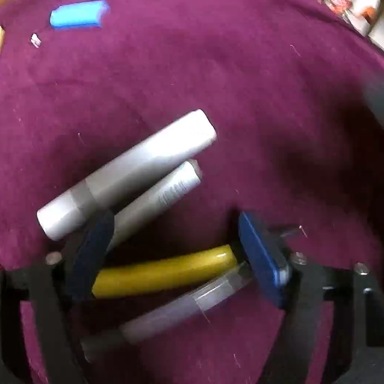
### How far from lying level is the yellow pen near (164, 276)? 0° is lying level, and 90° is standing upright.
3 deg.

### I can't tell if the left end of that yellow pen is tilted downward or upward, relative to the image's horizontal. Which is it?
Downward.

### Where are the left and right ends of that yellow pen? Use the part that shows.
(90, 287) and (236, 256)

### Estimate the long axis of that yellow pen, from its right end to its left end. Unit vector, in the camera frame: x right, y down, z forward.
x=-0.96, y=0.24, z=-0.15

